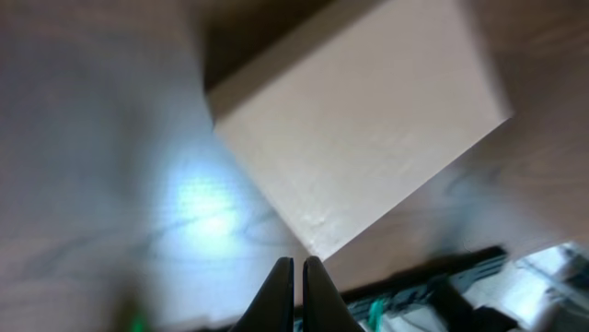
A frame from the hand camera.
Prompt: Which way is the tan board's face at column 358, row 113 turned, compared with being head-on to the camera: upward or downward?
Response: Down.

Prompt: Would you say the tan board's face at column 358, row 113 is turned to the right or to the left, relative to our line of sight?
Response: Right.

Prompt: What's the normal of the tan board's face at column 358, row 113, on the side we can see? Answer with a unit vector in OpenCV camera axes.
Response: [0.39, 0.35, -0.85]

